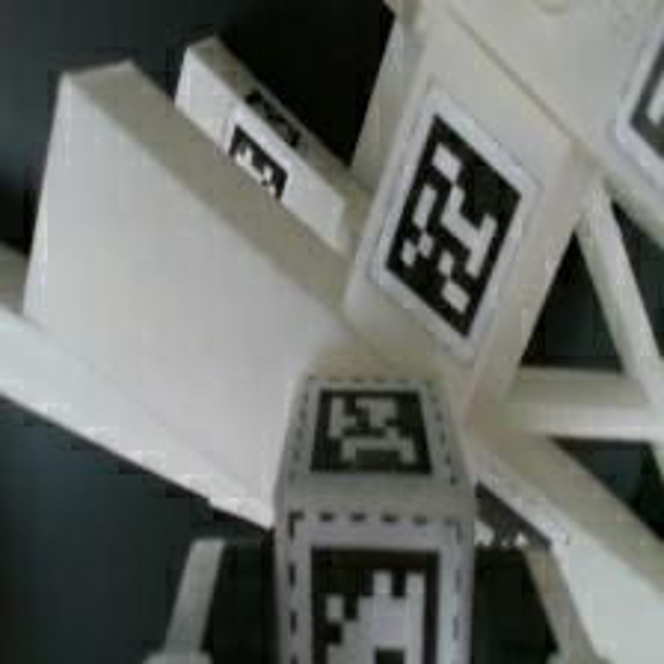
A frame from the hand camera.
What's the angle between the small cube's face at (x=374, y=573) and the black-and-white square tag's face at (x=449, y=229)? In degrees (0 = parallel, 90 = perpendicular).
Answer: 3°
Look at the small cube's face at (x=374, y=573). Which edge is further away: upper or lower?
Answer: lower
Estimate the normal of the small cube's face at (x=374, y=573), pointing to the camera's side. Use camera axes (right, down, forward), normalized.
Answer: x=-0.04, y=0.30, z=-0.95
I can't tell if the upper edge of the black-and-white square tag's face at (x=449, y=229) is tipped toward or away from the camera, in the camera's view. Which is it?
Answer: toward
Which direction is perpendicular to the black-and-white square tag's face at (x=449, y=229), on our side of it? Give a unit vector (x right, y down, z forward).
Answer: x=-0.04, y=0.35, z=-0.94
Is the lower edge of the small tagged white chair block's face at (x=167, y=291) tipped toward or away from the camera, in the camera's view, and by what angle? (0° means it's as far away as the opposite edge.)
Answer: away by 18°
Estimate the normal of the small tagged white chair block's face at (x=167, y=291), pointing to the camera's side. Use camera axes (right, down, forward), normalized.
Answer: x=-0.02, y=0.33, z=-0.94
